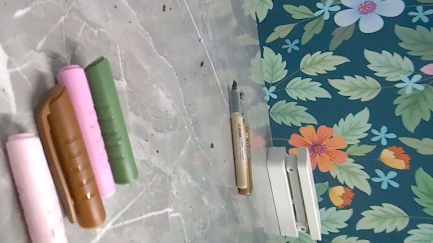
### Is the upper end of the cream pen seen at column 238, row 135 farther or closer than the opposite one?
Farther

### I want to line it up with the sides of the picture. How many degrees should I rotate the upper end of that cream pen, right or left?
Turn it 6 deg right

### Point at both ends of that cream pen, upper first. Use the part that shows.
column 233, row 81 and column 244, row 192

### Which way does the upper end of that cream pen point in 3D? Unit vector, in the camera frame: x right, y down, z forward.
(-0.06, -0.97, 0.22)

